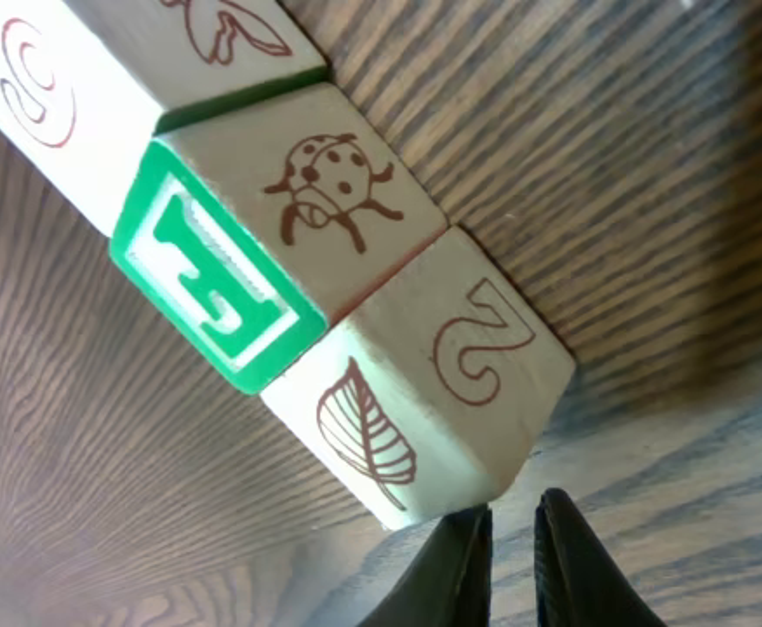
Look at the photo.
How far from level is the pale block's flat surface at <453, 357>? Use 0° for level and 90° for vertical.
84°
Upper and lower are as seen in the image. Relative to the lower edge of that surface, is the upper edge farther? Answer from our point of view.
Yes
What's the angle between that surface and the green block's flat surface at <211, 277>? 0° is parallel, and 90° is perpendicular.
81°
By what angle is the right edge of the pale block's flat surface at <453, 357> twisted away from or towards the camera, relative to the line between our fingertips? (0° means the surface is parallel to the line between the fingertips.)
37° away
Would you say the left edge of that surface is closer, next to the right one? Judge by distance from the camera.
Yes
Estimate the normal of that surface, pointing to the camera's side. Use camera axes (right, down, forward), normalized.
x=0.43, y=-0.37, z=-0.82
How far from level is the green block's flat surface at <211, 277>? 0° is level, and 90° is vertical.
3°
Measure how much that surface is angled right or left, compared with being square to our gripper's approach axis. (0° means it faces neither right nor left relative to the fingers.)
21° left
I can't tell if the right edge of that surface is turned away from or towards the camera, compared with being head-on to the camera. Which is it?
Towards
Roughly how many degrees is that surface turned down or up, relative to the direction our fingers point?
7° down
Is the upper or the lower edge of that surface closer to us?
Upper
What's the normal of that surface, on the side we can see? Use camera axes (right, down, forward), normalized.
x=-0.53, y=0.50, z=-0.69
